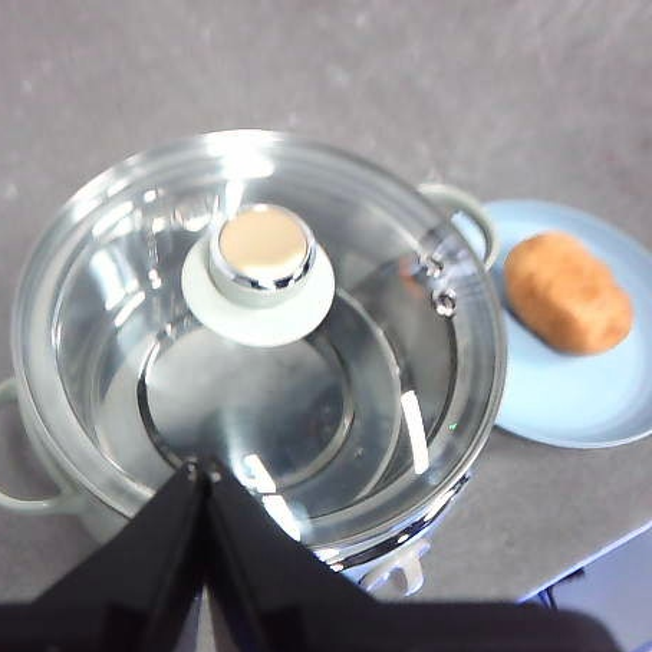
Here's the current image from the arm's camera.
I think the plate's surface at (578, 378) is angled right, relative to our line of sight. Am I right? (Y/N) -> Y
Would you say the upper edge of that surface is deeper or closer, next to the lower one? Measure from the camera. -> Deeper
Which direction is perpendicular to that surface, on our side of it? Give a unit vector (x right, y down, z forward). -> [0.15, -0.46, -0.88]
